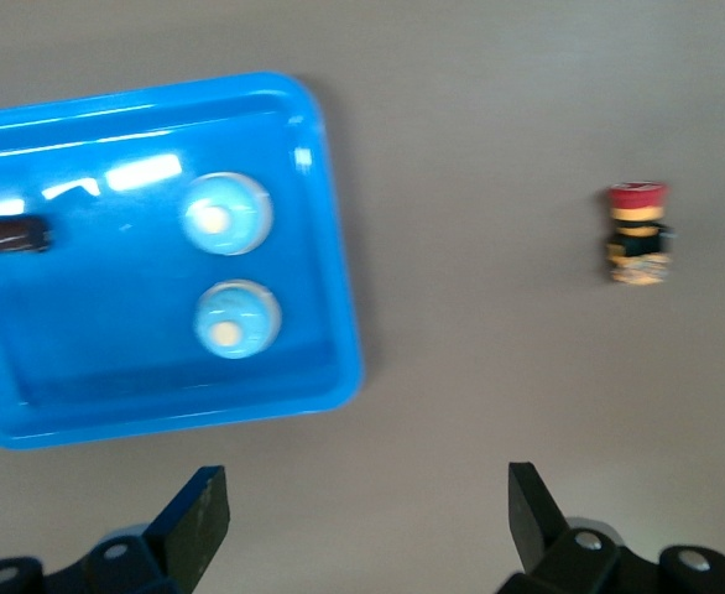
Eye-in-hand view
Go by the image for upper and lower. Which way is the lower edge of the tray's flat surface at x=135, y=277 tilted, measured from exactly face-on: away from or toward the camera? away
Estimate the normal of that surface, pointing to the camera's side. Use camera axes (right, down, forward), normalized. (-0.05, 0.29, -0.96)
